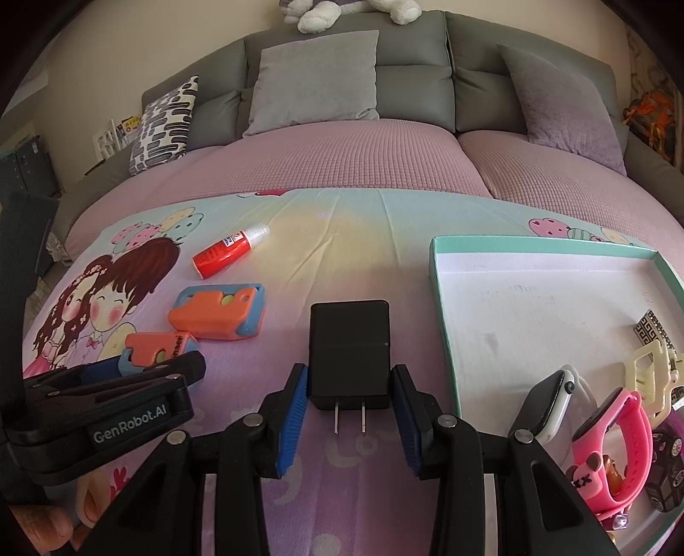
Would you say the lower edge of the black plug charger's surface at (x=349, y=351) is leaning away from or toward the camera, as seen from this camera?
toward
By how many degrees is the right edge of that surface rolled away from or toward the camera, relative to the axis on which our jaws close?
toward by 6 deg
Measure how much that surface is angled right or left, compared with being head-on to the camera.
left by 5 deg
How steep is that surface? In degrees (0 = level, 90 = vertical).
6 deg
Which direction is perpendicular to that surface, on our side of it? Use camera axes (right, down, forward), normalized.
(-0.11, -0.64, -0.76)
